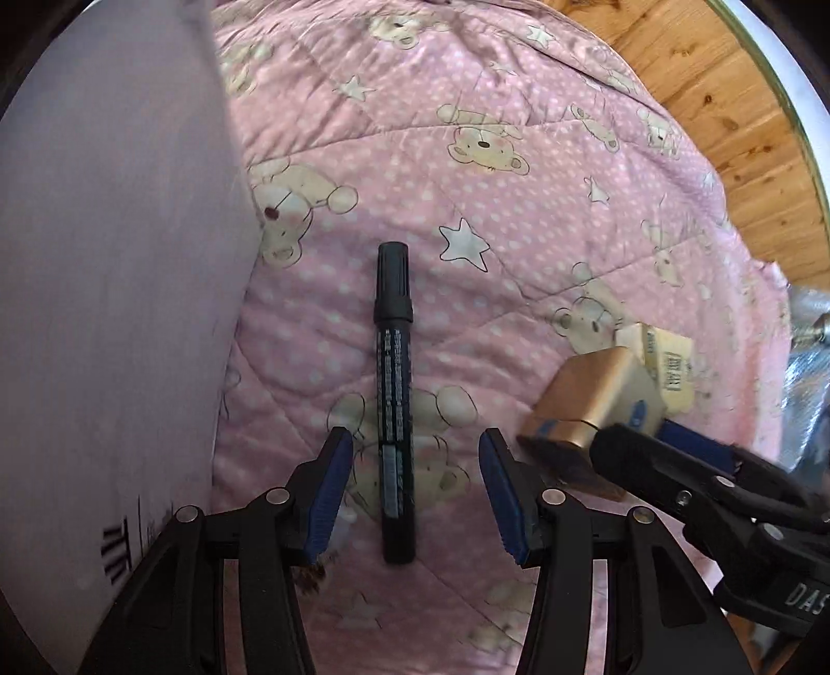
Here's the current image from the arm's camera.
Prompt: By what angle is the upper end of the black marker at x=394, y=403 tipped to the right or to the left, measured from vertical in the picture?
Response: left by 1 degree

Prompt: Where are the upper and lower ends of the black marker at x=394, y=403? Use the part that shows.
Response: x=392, y=242 and x=399, y=563

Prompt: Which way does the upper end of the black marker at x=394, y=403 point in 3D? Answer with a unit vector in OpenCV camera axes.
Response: [-0.02, -0.99, 0.17]

